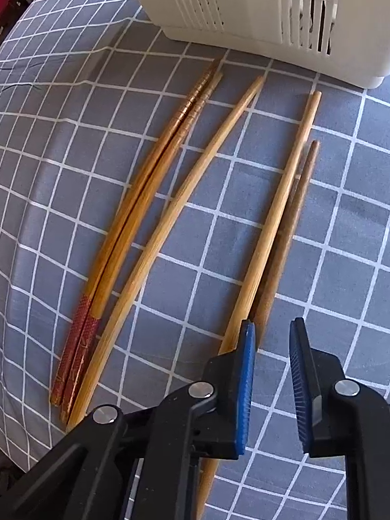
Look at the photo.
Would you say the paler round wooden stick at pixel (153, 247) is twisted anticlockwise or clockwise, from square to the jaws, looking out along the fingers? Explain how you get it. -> Ends: upper (263, 77); lower (71, 430)
Axis, lower to upper (right, down, forward): [0.50, -0.86, -0.13]
Fingers: [0.22, -0.27, 0.94]
Result: Clockwise
